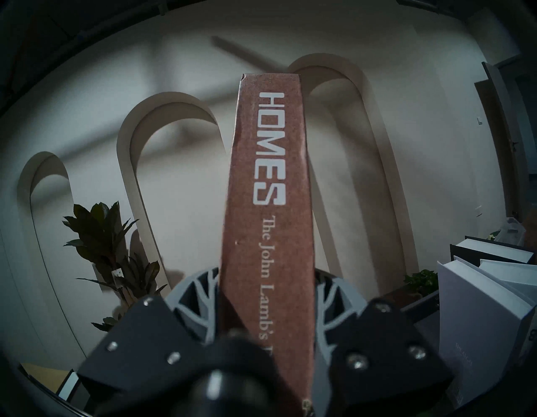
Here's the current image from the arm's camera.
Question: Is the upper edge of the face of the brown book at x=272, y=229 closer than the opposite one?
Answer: no

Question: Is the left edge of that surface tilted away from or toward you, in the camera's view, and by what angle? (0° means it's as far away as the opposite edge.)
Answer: 2° toward me

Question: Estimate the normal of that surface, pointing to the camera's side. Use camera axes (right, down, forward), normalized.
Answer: [0.02, -0.37, -0.93]

